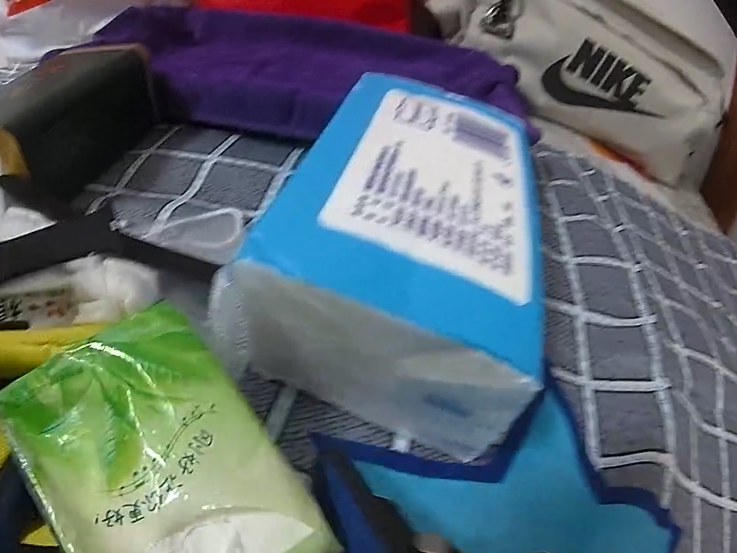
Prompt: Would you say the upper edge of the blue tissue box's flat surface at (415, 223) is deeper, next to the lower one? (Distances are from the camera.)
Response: yes

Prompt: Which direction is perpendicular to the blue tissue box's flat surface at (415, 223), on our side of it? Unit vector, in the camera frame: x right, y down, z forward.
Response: x=0.18, y=-0.67, z=-0.72

